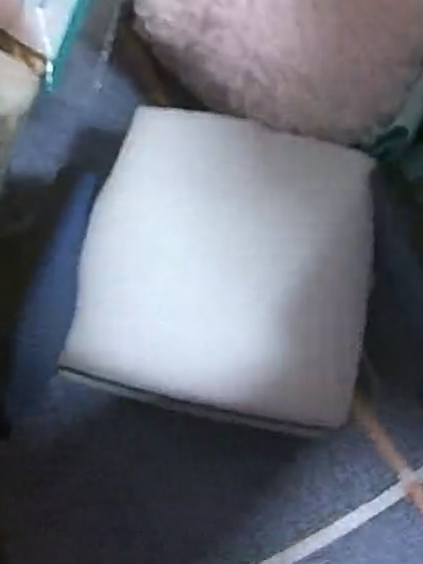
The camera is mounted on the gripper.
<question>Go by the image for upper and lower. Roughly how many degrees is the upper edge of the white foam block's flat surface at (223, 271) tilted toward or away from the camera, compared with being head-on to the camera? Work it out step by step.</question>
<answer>Normal (right, down, forward): (0.04, -0.26, -0.96)
Result: away by 16°</answer>
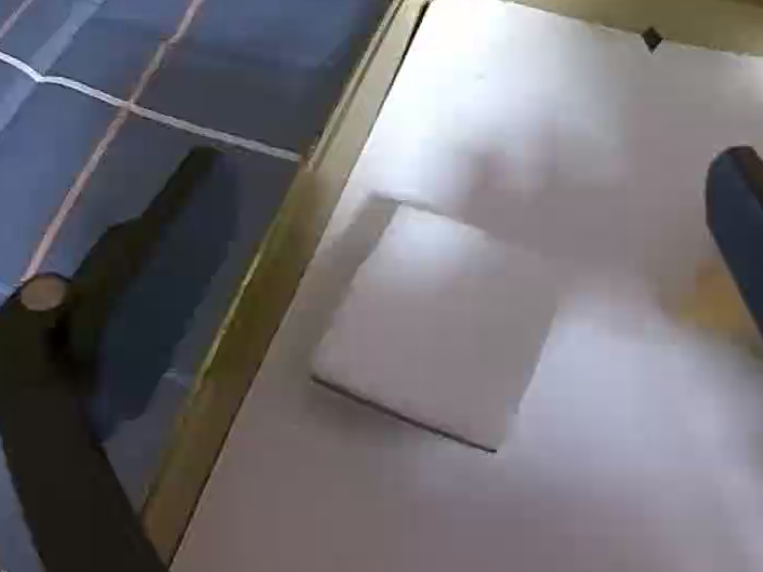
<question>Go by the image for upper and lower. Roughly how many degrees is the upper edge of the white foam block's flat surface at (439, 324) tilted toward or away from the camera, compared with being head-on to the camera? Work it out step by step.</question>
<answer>Normal (right, down, forward): (-0.03, -0.37, -0.93)
Result: away by 19°</answer>
